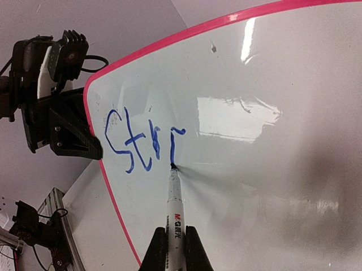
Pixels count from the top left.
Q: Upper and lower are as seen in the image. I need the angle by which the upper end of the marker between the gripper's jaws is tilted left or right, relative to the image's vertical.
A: left by 1°
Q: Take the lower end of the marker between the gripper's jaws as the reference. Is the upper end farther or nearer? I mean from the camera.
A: farther
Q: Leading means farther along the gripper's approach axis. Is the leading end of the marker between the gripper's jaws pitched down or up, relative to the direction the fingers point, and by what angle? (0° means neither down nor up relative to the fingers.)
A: down by 1°
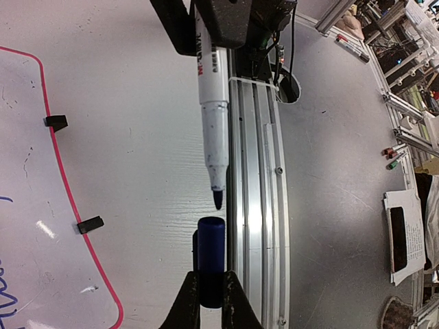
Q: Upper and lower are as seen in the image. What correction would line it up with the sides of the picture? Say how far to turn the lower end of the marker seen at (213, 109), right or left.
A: turn it left by 5°
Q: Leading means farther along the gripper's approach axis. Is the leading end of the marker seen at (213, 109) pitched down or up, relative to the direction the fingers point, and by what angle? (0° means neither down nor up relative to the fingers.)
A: up by 73°
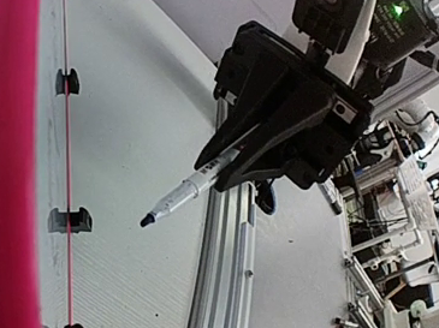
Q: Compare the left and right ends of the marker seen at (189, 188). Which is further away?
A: right
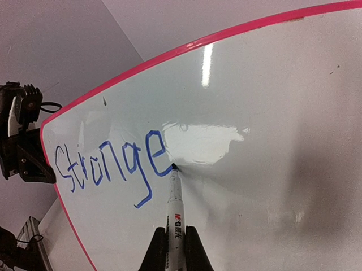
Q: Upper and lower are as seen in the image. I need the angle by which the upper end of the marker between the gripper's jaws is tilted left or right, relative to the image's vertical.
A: left by 1°
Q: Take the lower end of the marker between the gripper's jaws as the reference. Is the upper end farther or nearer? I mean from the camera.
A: farther
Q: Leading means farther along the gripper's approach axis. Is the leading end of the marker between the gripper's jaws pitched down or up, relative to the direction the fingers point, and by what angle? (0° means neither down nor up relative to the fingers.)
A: down by 7°
